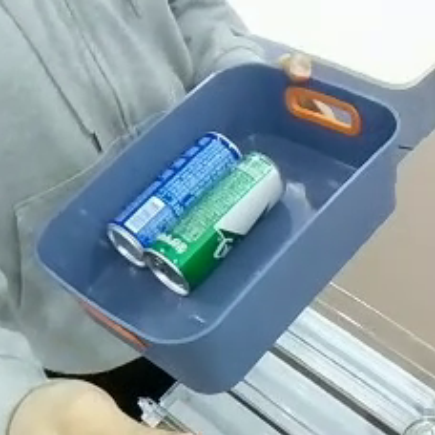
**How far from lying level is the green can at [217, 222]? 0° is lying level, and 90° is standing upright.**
2 degrees

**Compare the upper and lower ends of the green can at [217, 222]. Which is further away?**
upper

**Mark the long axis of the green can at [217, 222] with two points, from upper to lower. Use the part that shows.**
[274, 163] and [161, 282]

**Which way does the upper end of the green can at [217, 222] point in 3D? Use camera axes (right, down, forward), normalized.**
[0.63, -0.67, 0.39]

